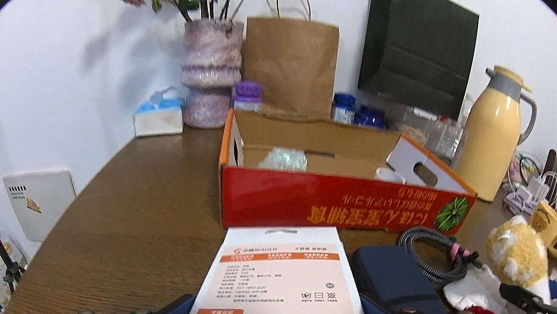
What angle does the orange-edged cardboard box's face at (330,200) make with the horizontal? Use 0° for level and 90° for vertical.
87 degrees

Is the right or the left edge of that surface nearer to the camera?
left

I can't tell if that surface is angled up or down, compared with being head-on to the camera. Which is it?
down

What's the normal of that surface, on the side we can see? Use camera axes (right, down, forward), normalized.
(0.11, 0.44, -0.89)

